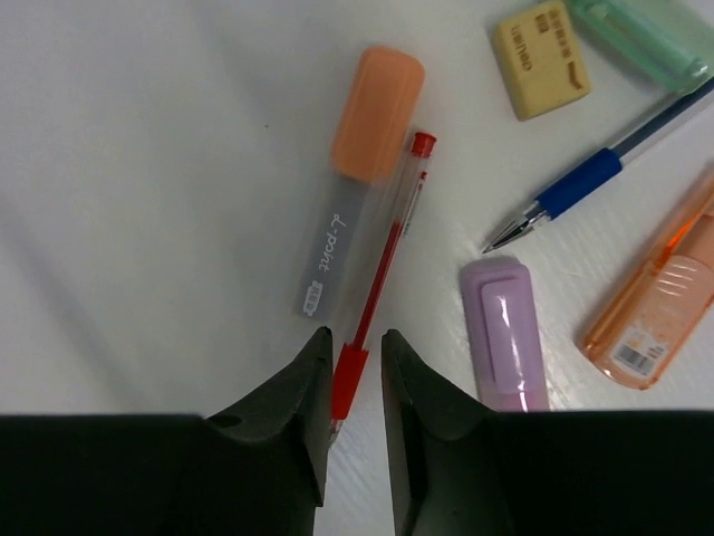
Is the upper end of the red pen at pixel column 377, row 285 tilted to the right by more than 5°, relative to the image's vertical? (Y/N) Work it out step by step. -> Ends: upper column 428, row 133; lower column 326, row 438
Result: Y
